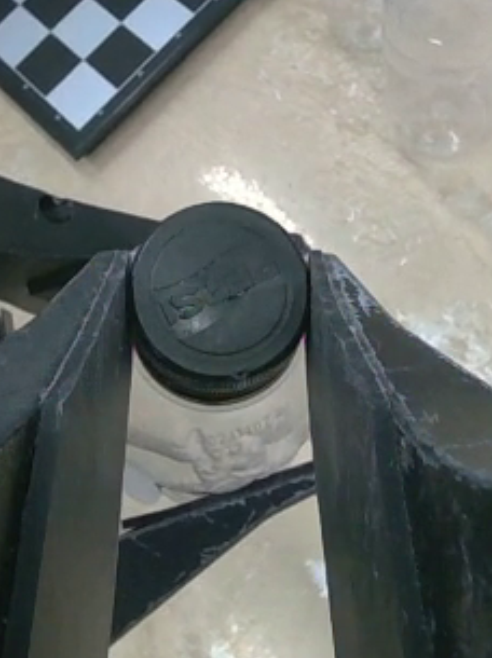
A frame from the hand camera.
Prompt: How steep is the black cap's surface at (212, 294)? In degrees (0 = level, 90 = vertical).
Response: 13 deg

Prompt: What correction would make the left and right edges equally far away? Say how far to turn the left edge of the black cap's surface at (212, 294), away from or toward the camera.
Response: turn it 1 deg away from the camera

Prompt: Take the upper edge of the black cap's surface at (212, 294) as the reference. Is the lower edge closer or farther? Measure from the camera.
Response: closer

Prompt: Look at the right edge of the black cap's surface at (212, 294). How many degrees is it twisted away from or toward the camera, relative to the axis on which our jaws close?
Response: 2 deg away

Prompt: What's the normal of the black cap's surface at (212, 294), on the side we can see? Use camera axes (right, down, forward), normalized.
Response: (0.05, -0.25, -0.97)

